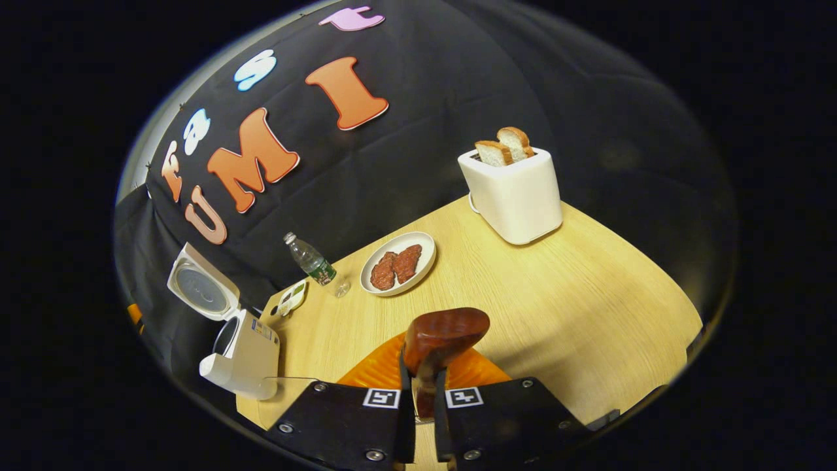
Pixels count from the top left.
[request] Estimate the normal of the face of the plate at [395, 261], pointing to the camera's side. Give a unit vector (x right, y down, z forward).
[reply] (-0.47, -0.70, -0.54)
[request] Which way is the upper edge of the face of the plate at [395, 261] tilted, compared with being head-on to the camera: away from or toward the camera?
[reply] away
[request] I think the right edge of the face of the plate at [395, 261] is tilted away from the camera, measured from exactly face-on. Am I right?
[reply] no
